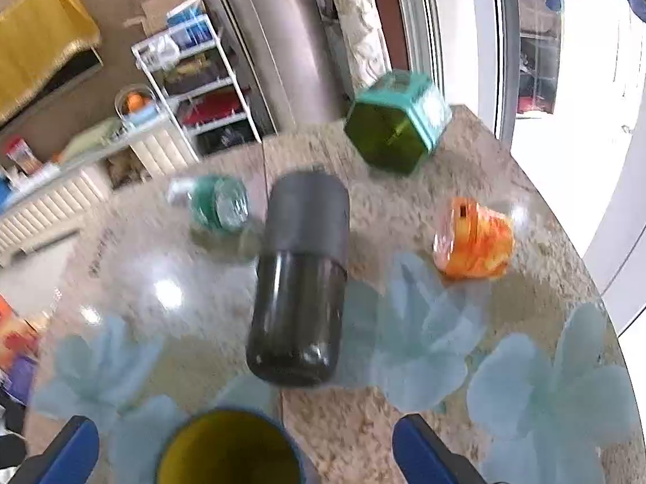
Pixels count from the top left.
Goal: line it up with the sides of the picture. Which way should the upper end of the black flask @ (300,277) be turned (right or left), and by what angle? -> turn it left by 6°
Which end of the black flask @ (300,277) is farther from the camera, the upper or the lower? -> the upper end
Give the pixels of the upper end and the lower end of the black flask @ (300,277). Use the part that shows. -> (310,169) and (287,386)
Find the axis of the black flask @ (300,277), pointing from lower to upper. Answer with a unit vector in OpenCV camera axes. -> (0.06, -0.84, 0.54)
